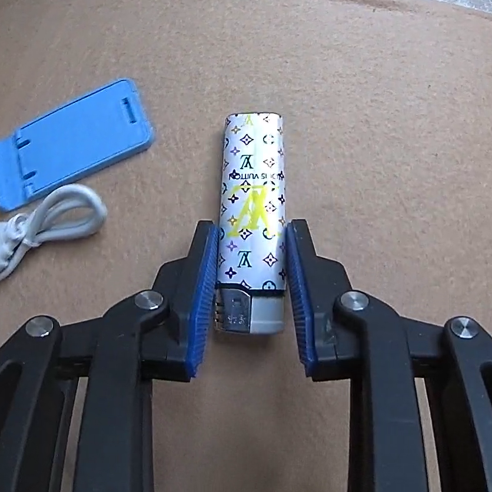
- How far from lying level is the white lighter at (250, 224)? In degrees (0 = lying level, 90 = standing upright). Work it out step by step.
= Ends: lower (248, 334); upper (252, 113)
Axis, upper to lower (right, down, forward): [-0.02, 0.96, -0.26]
Up: [-0.01, -0.14, -0.99]
Result: 7 degrees
